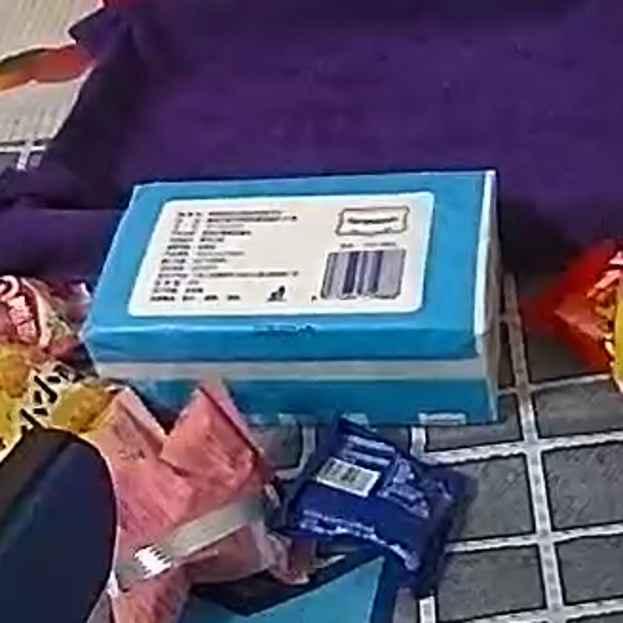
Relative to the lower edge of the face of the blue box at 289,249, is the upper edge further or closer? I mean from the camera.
Further
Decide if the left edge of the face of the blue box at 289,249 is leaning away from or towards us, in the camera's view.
Away
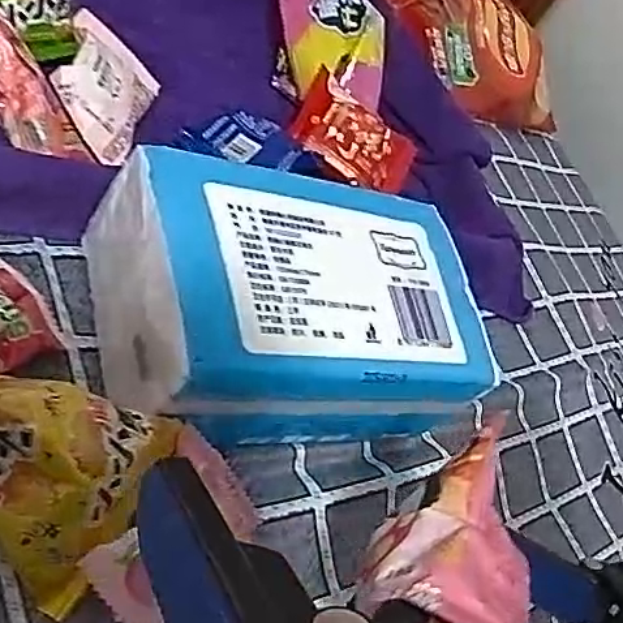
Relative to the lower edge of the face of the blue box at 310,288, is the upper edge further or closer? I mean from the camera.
Further
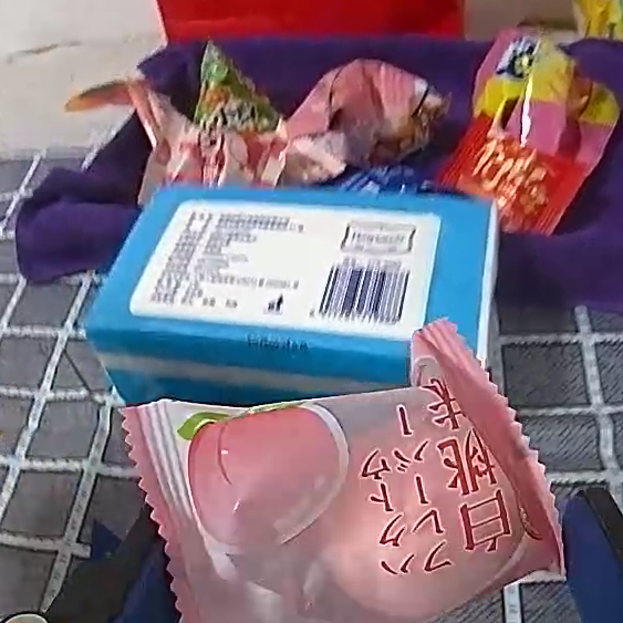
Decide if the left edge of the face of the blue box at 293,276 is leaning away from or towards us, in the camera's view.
Away
